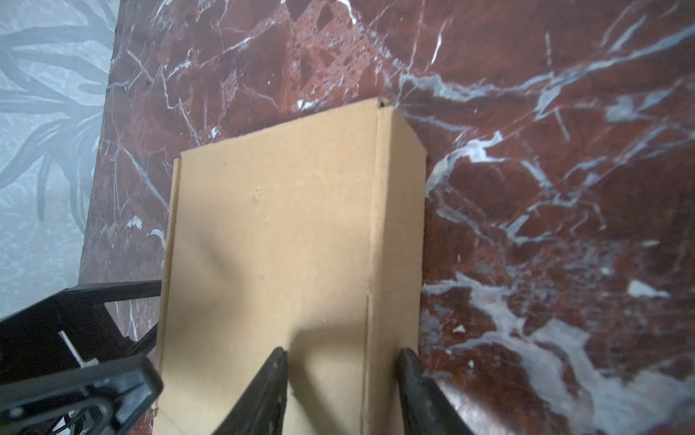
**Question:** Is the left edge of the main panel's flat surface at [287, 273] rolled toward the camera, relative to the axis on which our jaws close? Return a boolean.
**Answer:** false

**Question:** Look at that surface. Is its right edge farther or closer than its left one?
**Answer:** closer

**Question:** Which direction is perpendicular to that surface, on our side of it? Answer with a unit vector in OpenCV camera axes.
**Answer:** x=-0.50, y=-0.10, z=-0.86

